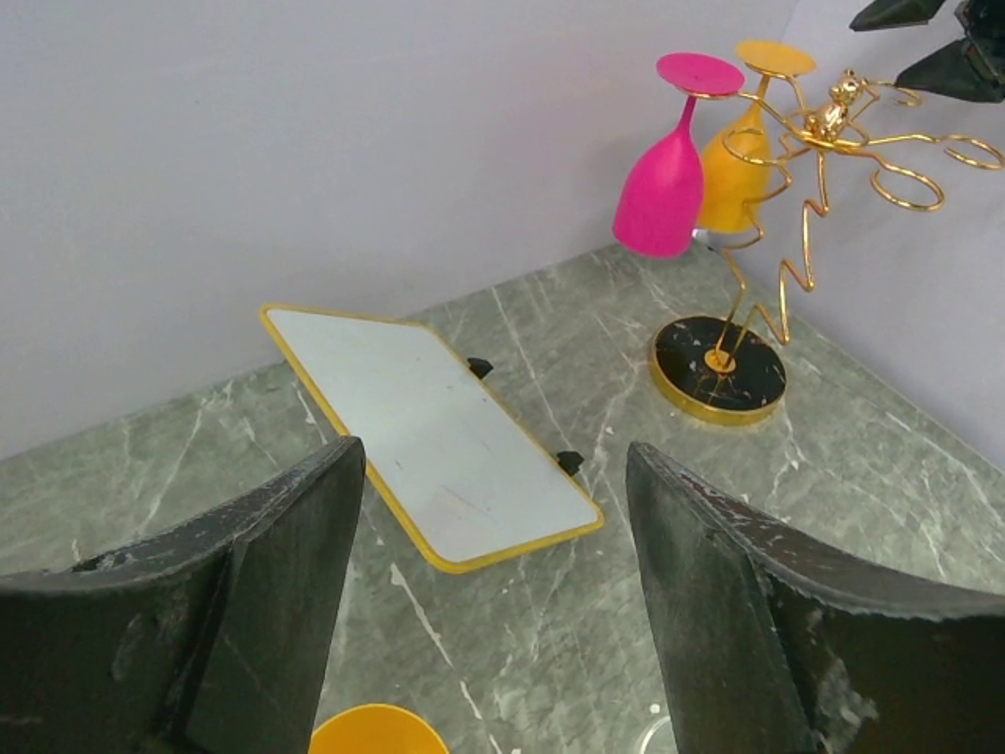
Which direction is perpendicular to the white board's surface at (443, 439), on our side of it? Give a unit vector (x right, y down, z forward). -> (0.51, -0.78, -0.37)
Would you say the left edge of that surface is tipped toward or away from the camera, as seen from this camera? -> Toward.
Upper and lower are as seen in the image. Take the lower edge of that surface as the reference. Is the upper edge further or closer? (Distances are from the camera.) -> Further.
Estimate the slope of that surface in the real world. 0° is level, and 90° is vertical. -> 33°.
